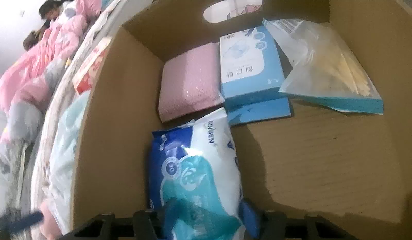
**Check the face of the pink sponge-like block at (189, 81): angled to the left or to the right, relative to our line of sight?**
left

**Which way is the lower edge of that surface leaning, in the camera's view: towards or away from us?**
towards

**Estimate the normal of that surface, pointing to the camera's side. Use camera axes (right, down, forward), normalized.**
(-0.40, -0.43, -0.81)

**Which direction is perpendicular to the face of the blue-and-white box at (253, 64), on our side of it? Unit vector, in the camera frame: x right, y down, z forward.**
(-0.49, -0.37, -0.79)

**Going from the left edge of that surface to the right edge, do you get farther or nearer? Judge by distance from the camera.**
nearer

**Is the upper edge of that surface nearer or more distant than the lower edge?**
more distant

